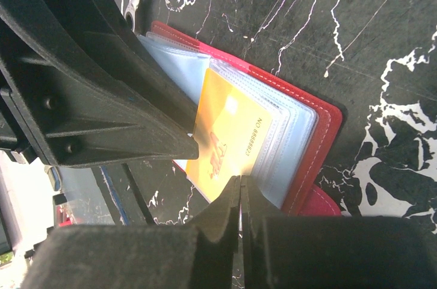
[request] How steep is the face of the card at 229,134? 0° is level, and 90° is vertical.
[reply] 0°
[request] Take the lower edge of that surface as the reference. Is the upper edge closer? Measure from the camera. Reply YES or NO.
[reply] YES
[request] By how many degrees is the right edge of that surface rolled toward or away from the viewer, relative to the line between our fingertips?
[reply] toward by 45°
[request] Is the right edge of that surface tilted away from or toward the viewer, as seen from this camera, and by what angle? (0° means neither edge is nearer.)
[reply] toward by 49°
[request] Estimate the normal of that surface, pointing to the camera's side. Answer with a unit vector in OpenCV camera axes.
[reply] (-0.76, 0.22, -0.61)
